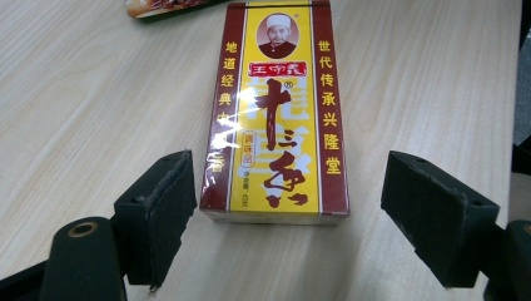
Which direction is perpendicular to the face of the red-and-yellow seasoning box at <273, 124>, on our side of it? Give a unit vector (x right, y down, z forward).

x=-0.06, y=-0.41, z=-0.91

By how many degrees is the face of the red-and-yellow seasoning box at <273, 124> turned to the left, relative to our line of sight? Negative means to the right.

2

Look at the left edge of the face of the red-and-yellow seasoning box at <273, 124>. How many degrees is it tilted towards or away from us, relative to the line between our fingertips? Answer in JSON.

{"direction": "away", "degrees": 3}

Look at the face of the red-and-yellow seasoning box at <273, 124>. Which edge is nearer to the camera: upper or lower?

Lower

